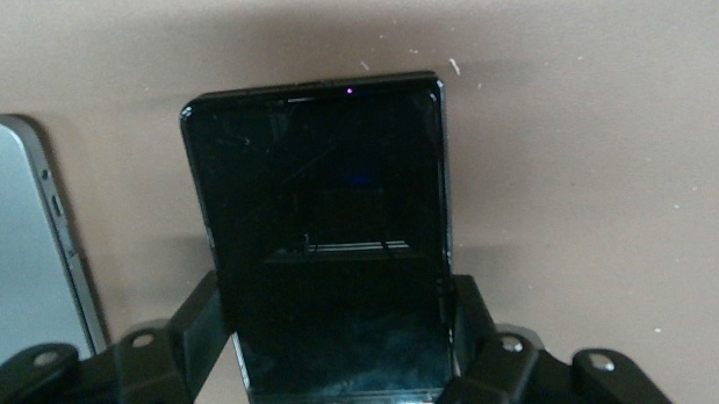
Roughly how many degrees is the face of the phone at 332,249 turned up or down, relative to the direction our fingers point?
9 deg down
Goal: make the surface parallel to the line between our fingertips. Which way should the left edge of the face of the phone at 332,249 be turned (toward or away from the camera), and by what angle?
Turn it 1 deg toward the camera
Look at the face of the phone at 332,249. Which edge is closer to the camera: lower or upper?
Upper
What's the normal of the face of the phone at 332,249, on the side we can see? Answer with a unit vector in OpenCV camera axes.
x=-0.04, y=0.43, z=-0.90
